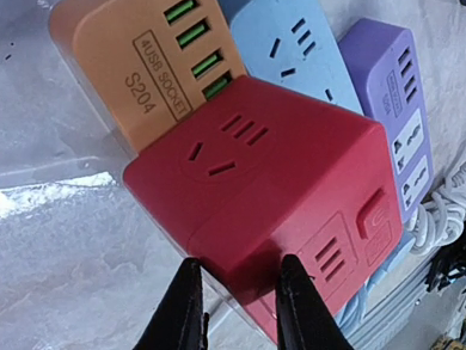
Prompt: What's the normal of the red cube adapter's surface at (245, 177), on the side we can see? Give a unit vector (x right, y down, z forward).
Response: (-0.36, -0.59, -0.72)

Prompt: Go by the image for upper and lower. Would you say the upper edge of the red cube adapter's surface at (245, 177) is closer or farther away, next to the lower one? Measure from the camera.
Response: Farther away

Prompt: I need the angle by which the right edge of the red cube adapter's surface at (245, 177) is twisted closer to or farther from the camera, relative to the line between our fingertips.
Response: Closer by 20 deg

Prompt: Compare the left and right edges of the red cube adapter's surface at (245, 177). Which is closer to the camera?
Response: Right

